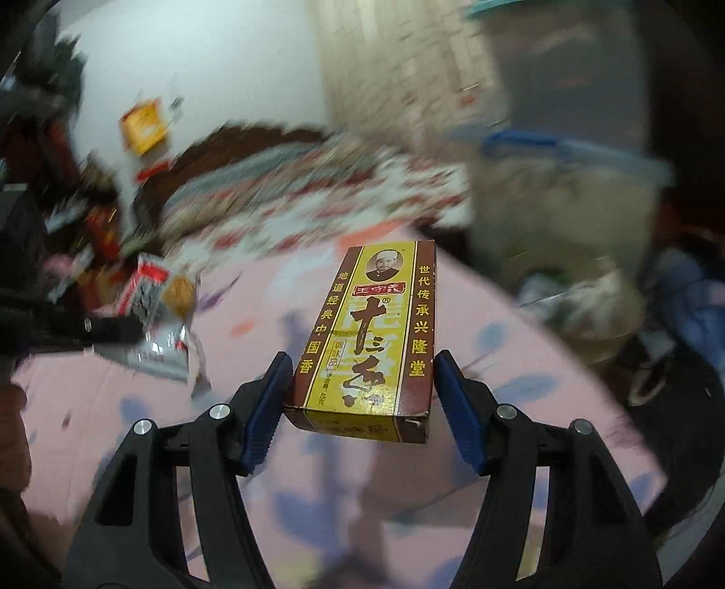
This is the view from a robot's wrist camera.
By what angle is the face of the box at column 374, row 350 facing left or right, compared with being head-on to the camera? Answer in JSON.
{"direction": "left", "degrees": 11}
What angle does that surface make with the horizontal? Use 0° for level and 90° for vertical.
7°
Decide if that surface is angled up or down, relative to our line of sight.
up
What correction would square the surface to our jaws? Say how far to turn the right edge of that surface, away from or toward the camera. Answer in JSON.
{"turn": "away", "degrees": 11}
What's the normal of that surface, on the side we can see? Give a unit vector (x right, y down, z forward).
x=-0.18, y=-0.76, z=-0.62
